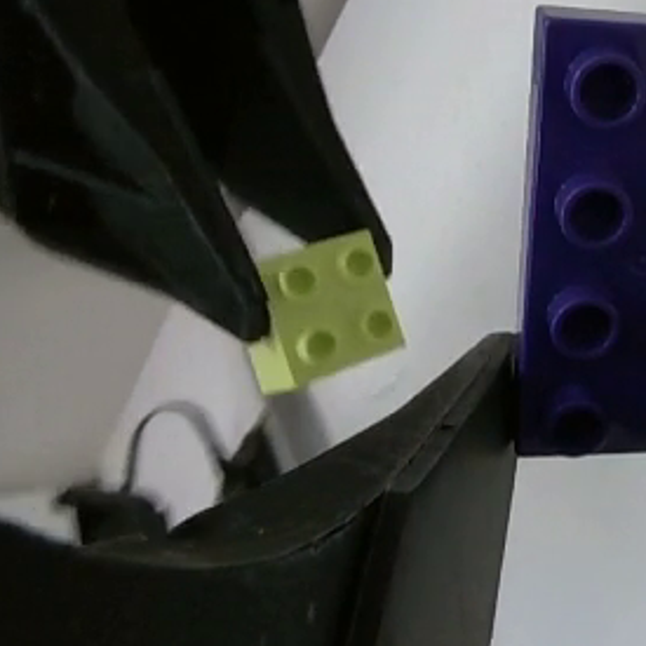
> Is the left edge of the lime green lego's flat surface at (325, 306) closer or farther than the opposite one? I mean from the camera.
Closer.
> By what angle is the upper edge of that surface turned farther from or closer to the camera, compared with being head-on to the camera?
Farther by 5 degrees.
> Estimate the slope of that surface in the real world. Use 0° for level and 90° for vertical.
73 degrees.
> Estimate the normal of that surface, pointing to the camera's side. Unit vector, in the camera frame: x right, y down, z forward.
[0.19, -0.08, -0.98]
